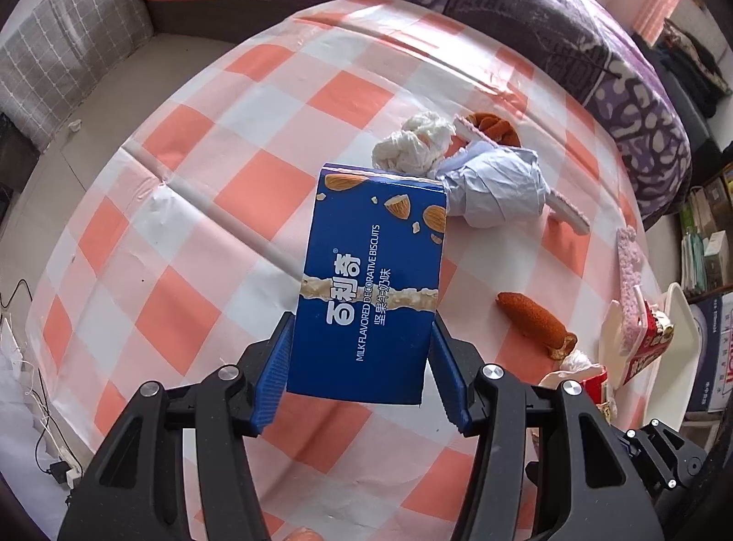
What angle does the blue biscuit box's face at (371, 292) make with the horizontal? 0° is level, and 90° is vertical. 8 degrees.
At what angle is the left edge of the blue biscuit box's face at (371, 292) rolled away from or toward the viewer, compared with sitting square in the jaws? Toward by 2 degrees.
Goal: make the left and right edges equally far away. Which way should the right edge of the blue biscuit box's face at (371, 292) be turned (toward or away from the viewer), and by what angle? Turn it toward the viewer by 5 degrees.
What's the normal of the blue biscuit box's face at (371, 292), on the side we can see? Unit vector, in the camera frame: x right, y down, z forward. (0.07, -0.08, -0.99)
